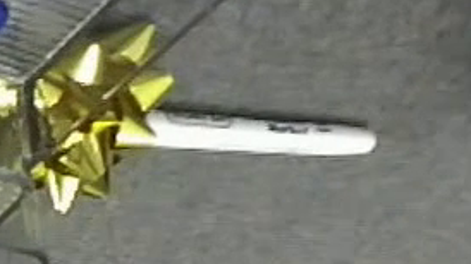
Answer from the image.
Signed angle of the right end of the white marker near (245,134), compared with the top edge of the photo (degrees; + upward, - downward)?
-4
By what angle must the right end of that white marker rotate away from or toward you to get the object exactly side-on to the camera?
Turn it toward me by 29°.
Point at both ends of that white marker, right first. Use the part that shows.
(375,143) and (124,125)
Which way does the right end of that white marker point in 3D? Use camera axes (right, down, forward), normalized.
(0.87, 0.09, 0.48)
